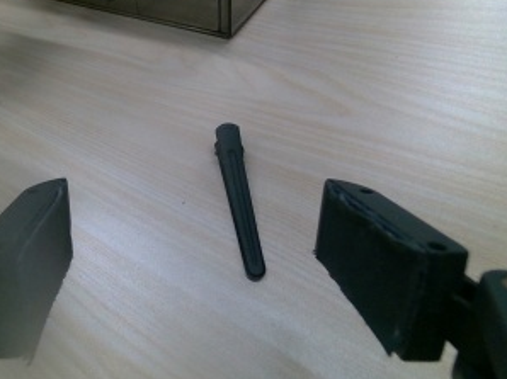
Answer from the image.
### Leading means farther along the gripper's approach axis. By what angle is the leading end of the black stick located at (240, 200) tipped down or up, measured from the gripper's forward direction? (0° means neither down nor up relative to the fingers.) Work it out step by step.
Ends: upper (223, 123); lower (257, 281)
Axis, lower to upper (right, down, forward): [-0.20, -0.85, 0.48]
Fingers: [-0.23, -0.34, 0.91]
Result: 39 deg up.

